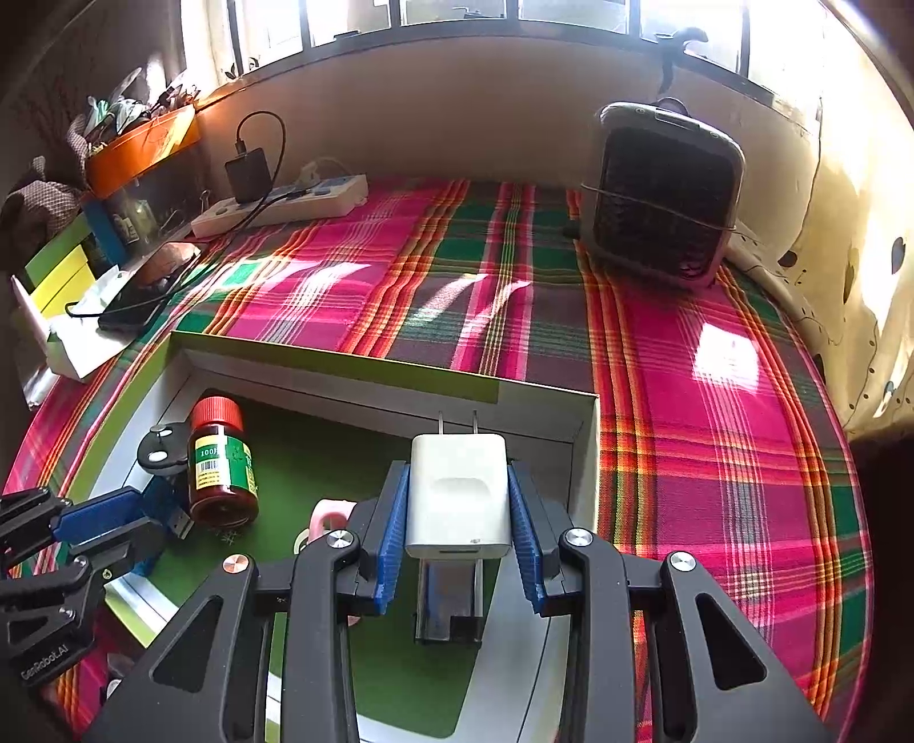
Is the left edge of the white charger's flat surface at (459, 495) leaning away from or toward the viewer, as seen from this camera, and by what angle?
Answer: 2 degrees toward
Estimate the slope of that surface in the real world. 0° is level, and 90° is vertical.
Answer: 3 degrees
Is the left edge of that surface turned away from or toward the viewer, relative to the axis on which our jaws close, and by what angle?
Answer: 1 degree toward
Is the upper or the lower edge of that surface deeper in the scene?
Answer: upper
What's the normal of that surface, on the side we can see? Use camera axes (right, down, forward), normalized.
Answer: [0.03, -0.65, -0.76]
